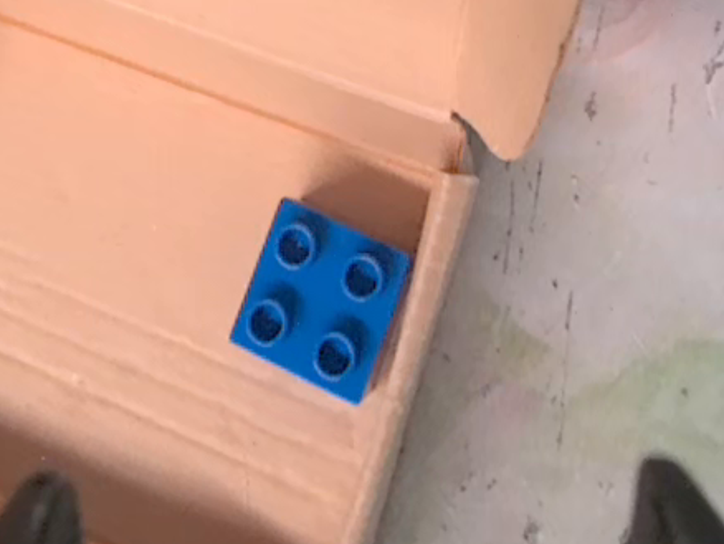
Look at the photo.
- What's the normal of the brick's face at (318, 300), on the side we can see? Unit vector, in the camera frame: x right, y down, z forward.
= (-0.15, -0.01, -0.99)
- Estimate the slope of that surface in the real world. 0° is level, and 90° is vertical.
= 3°
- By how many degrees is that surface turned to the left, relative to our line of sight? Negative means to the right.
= 11
